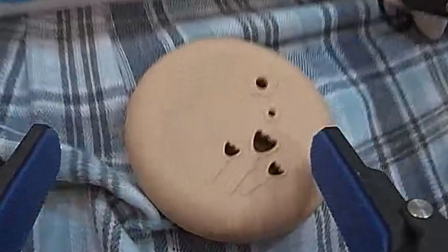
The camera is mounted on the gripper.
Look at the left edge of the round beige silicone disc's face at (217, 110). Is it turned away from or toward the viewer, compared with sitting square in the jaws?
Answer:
Toward the viewer.
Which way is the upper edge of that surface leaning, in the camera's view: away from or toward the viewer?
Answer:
Away from the viewer.
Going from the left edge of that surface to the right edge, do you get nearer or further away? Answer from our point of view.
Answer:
Further away.
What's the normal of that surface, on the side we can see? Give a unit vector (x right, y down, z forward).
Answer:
(0.27, -0.41, -0.87)
